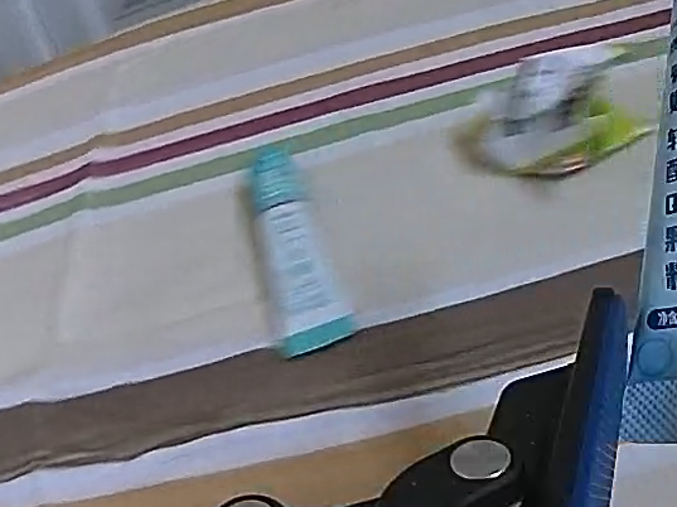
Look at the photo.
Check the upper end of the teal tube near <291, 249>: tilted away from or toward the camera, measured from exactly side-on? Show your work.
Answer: Ends: upper <265, 146>; lower <321, 350>
Axis, lower to upper (right, down, forward): [-0.25, -0.75, 0.61]
Result: away
